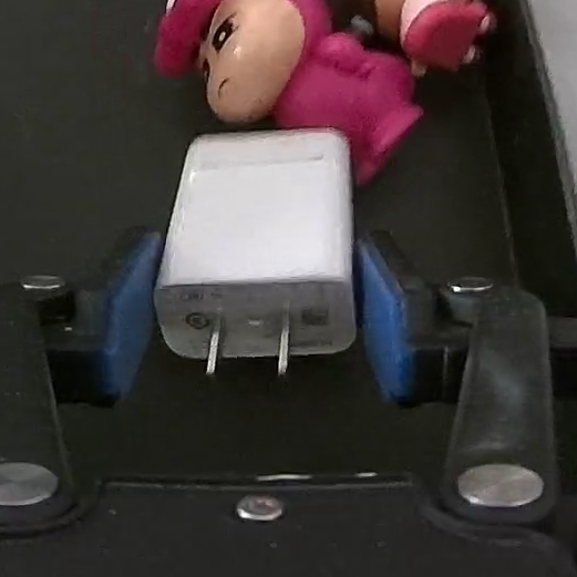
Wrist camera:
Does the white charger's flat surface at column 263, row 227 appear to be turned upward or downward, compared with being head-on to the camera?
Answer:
Up
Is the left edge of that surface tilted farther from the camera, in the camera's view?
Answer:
Yes
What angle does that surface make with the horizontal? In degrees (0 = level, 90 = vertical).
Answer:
20°
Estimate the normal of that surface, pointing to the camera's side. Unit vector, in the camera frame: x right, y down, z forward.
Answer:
[-0.11, -0.62, -0.78]
